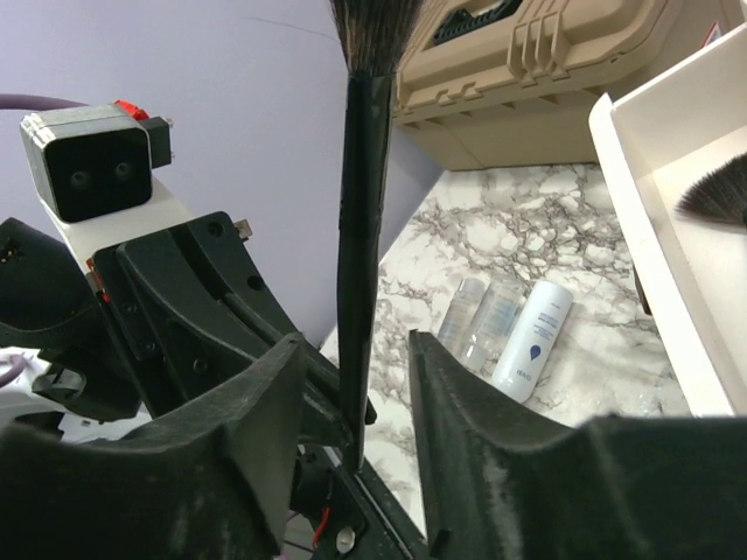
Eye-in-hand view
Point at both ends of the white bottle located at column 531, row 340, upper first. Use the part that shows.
column 555, row 284 and column 507, row 396
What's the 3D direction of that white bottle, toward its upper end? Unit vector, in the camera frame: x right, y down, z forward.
(0.45, -0.87, 0.20)
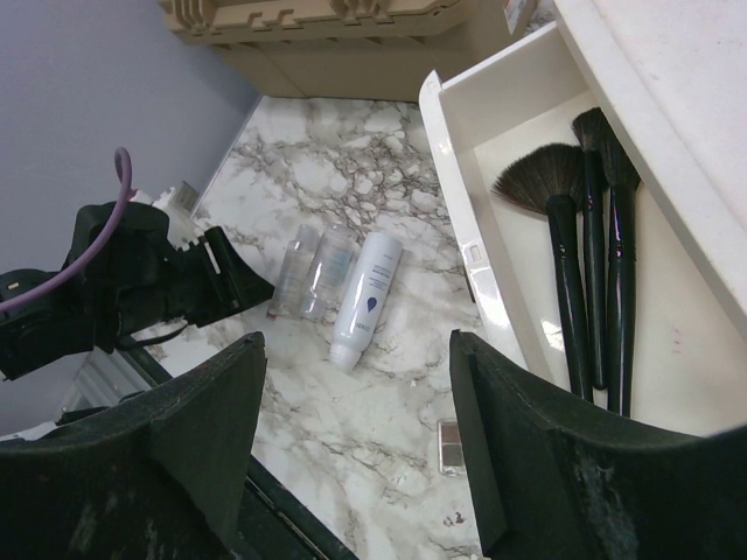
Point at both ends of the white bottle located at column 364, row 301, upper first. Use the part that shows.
column 387, row 234 and column 340, row 368
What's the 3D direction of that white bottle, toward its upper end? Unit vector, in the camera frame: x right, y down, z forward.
(0.33, -0.93, 0.14)
